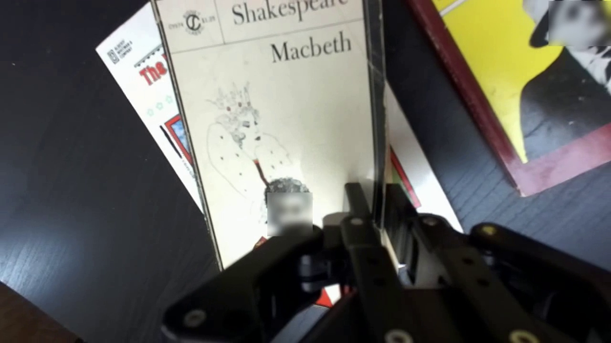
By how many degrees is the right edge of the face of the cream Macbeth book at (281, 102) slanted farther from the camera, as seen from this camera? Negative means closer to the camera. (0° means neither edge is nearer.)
-15
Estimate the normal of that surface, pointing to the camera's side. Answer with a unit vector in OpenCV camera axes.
[-0.20, 0.30, -0.93]
